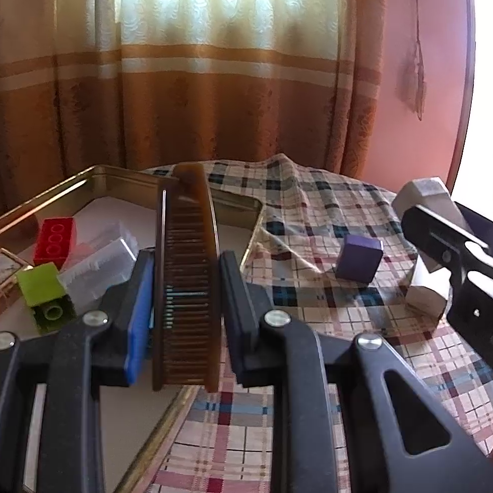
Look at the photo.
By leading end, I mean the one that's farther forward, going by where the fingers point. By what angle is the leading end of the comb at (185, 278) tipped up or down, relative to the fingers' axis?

35 deg up

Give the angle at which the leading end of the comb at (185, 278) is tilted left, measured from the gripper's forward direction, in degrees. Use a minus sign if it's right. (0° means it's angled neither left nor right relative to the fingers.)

0

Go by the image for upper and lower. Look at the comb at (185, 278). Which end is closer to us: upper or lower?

lower

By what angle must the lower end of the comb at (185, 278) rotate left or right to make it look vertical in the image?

0 deg

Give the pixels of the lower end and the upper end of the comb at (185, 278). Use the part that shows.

(186, 392) and (185, 163)

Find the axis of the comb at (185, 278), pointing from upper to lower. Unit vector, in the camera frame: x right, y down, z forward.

(0.11, 0.89, -0.45)

